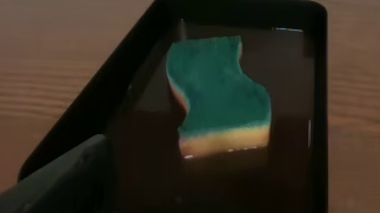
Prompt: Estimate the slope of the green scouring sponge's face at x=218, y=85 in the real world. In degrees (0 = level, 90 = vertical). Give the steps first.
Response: Normal (right, down, forward): [-0.10, -0.68, -0.73]
Up: [-0.09, -0.72, -0.69]
Result: 3°

